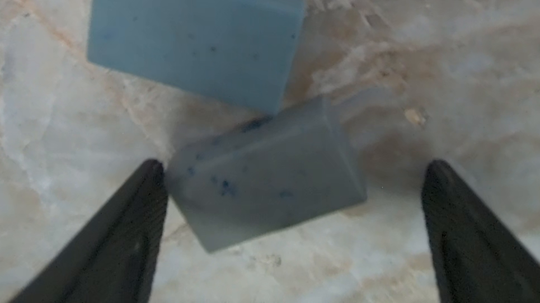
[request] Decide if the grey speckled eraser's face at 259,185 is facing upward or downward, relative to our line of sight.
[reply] downward
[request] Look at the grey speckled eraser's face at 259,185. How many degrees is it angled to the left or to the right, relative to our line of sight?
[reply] 11° to the left
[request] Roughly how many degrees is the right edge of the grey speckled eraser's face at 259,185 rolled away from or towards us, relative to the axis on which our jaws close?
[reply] 3° towards us
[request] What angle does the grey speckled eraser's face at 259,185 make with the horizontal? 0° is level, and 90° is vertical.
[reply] 3°
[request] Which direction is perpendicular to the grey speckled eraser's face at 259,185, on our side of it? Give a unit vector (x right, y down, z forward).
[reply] x=-0.12, y=0.63, z=-0.77
